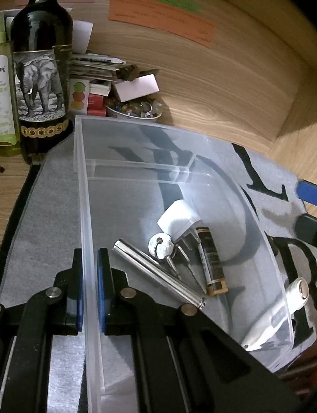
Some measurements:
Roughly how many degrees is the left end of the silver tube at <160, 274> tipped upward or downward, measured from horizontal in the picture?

Upward by 37 degrees

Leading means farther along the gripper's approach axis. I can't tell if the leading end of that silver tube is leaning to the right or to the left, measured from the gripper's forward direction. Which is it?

To the left

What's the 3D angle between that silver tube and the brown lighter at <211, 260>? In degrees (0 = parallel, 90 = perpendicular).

47 degrees

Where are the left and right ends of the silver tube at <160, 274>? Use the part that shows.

<116, 241> and <203, 307>

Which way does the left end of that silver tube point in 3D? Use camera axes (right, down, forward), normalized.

[-0.82, -0.57, 0.07]

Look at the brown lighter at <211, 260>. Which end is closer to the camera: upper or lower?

The lower end

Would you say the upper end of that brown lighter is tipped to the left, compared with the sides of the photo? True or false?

True

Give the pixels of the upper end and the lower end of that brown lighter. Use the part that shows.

<200, 226> and <219, 295>

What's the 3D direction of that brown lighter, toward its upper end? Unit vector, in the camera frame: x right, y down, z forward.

[-0.23, -0.81, 0.55]

